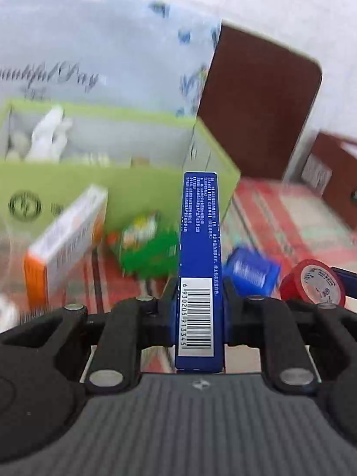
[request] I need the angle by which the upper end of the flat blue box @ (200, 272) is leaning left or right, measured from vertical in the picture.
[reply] 0°
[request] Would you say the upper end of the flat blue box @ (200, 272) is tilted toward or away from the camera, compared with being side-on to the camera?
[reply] Away from the camera
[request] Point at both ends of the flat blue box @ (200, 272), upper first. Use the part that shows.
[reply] (200, 171) and (200, 373)
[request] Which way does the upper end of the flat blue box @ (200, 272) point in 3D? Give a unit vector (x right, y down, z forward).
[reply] (0.05, -0.75, 0.65)
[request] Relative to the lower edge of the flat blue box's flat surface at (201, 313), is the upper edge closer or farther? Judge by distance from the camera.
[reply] Farther
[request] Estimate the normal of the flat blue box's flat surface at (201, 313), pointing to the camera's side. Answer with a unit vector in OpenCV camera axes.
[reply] (-0.04, -0.70, -0.71)
